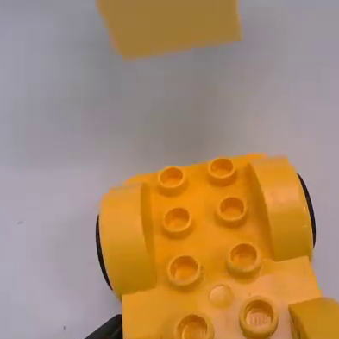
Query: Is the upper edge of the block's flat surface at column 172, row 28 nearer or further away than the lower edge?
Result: nearer
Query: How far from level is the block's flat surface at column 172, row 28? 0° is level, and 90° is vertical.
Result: 84°
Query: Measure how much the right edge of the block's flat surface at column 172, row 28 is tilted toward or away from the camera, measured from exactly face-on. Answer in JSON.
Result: {"direction": "away", "degrees": 1}
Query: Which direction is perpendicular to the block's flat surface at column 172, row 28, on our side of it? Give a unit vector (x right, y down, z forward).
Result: x=0.02, y=0.67, z=-0.74
